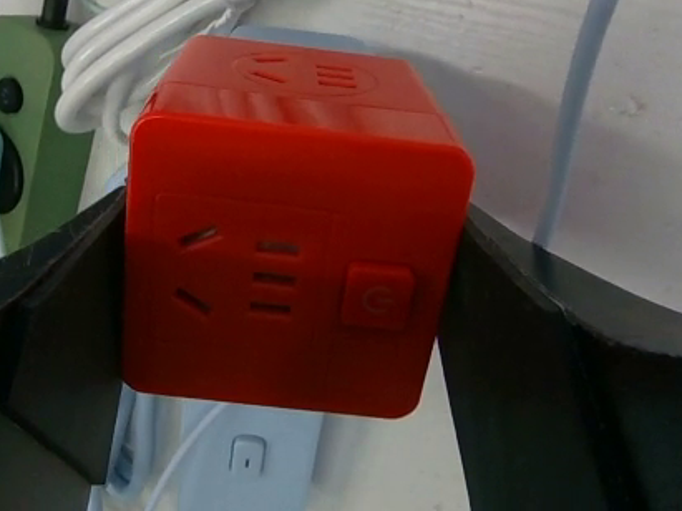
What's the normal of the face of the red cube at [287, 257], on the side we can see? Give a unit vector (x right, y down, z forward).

(0.07, 0.47, -0.88)

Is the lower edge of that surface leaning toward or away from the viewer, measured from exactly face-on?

Away from the viewer

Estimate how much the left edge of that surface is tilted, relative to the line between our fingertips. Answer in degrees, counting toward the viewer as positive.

0

